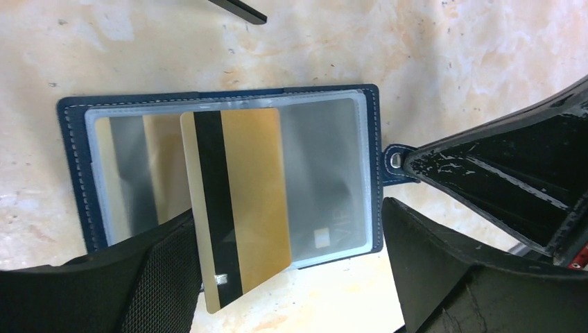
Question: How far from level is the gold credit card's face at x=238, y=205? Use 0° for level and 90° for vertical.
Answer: 18°

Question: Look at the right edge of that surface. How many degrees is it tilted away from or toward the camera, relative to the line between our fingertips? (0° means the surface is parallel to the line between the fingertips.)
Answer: away from the camera by 42°

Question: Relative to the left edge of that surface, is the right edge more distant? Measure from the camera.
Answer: yes

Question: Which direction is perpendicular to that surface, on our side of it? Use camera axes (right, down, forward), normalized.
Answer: (0.65, 0.06, -0.75)

